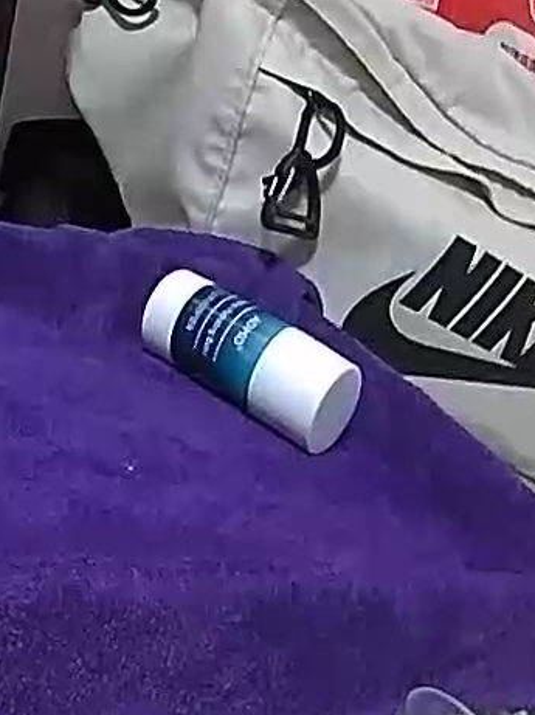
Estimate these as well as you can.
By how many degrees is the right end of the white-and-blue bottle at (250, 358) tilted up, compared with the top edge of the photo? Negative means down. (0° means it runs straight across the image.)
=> -33
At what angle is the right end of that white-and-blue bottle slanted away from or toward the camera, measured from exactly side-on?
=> Toward by 24°.
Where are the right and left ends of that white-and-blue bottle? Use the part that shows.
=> (348, 427) and (148, 295)
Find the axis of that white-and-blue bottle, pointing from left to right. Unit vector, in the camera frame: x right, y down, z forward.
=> (0.79, 0.49, -0.38)
